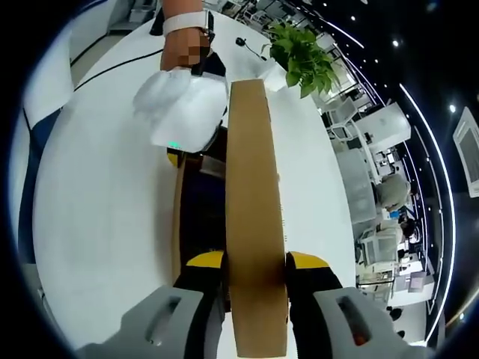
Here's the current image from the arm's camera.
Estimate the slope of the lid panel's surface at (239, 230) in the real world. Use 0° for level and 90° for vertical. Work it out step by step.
Normal (right, down, forward): (-0.15, -0.43, -0.89)
Up: (0.55, -0.31, -0.78)
Result: 42 deg
